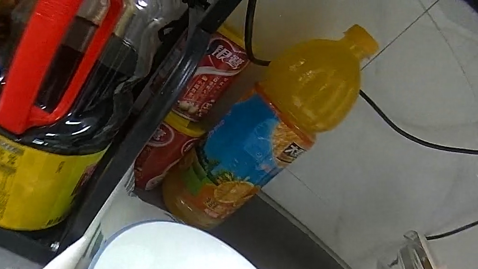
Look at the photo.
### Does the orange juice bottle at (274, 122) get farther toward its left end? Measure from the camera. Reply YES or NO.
YES

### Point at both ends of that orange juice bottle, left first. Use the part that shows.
(178, 218) and (367, 32)

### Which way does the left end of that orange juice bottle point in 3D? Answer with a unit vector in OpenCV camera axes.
x=-0.67, y=0.71, z=0.23

